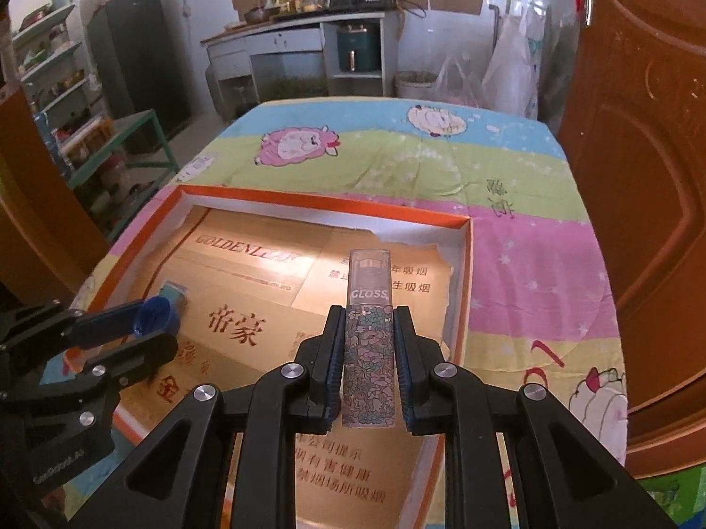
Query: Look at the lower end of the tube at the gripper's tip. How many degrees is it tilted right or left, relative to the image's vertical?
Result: left by 1°
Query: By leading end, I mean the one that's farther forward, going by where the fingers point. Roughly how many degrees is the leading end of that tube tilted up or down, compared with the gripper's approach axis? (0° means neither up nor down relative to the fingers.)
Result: up by 41°
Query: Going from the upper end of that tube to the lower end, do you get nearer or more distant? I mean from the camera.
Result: nearer
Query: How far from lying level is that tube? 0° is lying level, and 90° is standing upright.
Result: 8°
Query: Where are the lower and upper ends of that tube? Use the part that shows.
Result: [368, 428] and [370, 249]
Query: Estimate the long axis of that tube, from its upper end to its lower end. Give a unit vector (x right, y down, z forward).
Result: x=-0.04, y=0.87, z=-0.48
